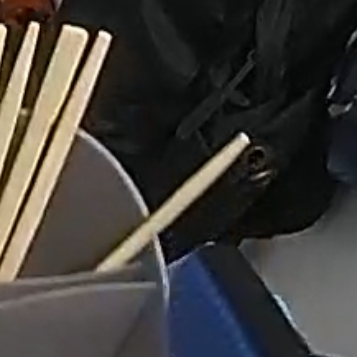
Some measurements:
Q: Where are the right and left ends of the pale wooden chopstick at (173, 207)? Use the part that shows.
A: (247, 137) and (98, 276)
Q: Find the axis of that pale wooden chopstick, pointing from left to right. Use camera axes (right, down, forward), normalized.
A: x=0.67, y=-0.63, z=-0.39
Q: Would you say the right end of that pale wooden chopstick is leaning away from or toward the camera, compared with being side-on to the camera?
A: Toward.
